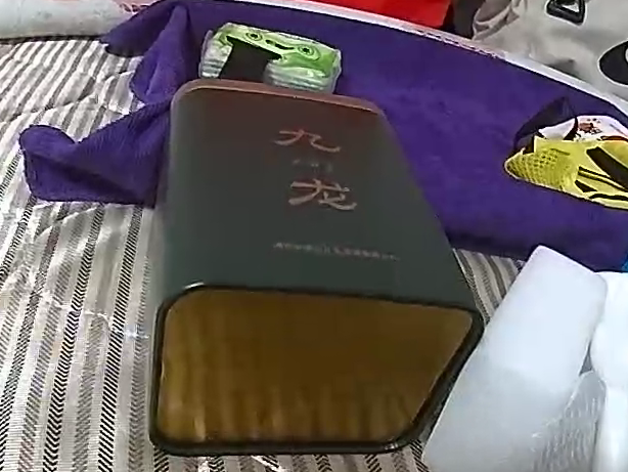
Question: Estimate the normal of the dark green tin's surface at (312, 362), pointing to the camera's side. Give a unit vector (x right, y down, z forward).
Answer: x=0.15, y=0.59, z=-0.79

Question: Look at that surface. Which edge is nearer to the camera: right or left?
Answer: The left edge.

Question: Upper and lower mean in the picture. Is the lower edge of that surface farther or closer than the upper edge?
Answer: Farther.

